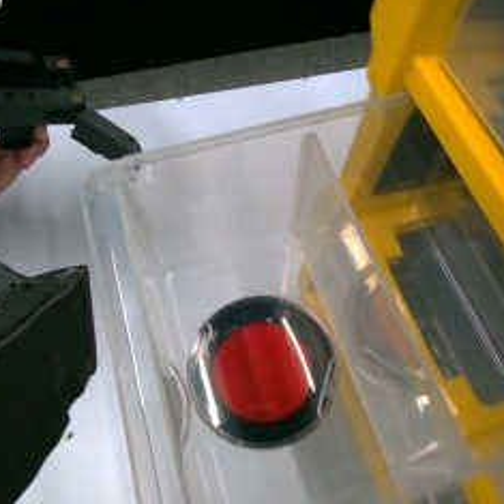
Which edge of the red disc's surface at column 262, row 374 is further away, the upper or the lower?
The upper edge.
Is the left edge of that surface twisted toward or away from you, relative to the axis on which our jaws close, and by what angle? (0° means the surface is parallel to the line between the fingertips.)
Toward me by 2°.
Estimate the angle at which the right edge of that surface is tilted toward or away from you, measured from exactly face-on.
Away from me by 1°.
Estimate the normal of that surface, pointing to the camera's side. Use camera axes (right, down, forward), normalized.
x=-0.01, y=-0.44, z=-0.90
